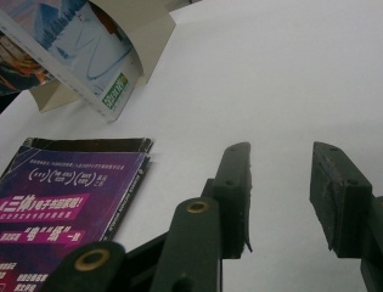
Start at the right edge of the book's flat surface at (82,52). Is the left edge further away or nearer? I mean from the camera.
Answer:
Nearer.
